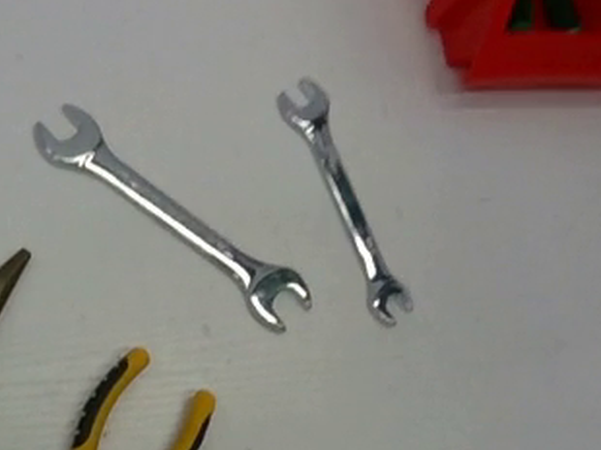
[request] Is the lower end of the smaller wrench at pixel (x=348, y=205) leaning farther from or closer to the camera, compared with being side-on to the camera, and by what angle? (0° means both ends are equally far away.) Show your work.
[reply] Ends: lower (x=398, y=323); upper (x=295, y=82)
Axis, upper to lower (right, down, forward): x=0.40, y=0.90, z=-0.20
Result: closer by 11 degrees
